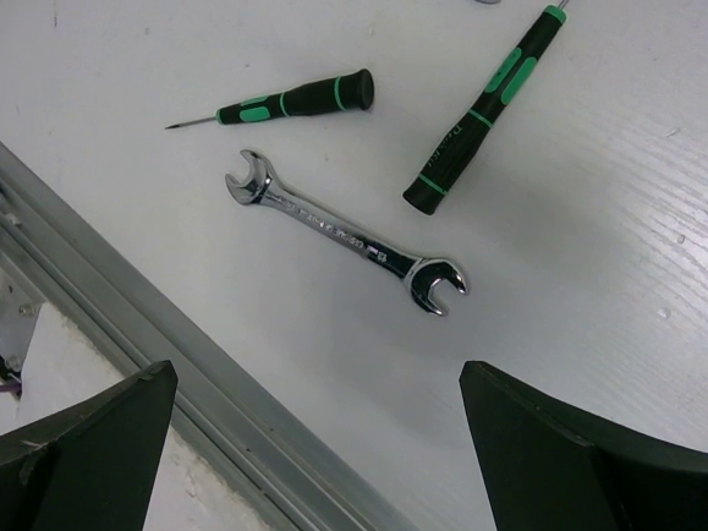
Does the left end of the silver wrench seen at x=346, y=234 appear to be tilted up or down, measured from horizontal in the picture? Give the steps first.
Ends: left x=229, y=168; right x=462, y=299
Result: Up
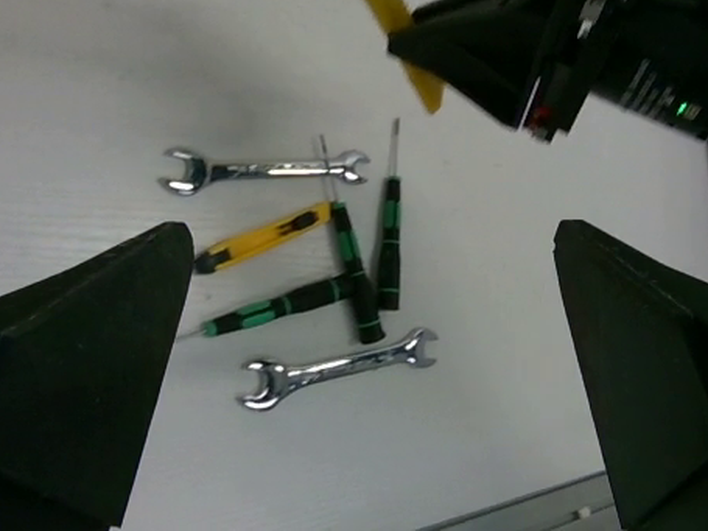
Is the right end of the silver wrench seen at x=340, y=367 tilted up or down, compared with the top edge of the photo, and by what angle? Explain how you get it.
Ends: right x=438, y=343; left x=237, y=392
Result: Up by 14 degrees
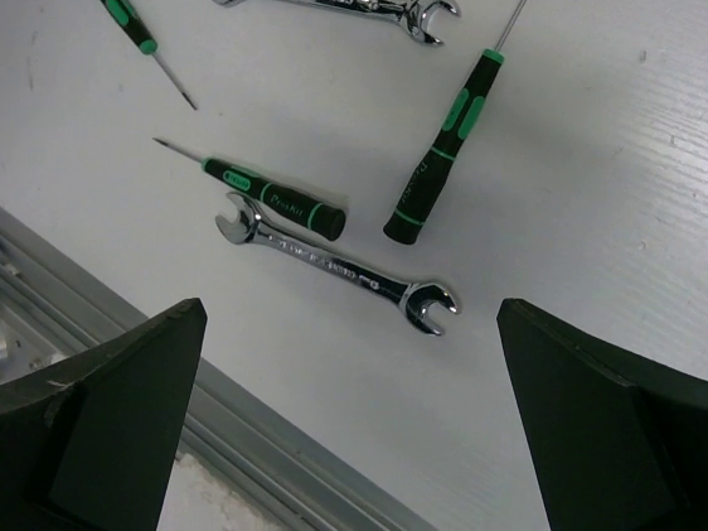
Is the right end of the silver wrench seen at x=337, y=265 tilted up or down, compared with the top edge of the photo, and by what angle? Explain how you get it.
Ends: right x=455, y=318; left x=219, y=211
Result: Down by 24 degrees
